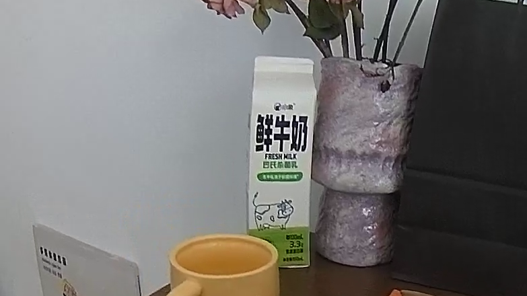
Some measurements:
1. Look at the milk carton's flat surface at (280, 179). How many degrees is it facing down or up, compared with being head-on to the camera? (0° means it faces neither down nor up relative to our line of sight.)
down by 12 degrees
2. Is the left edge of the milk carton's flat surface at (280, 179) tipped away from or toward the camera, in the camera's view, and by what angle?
toward the camera by 7 degrees
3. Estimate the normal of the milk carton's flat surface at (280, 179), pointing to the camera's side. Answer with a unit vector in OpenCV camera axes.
(0.07, 0.15, -0.99)
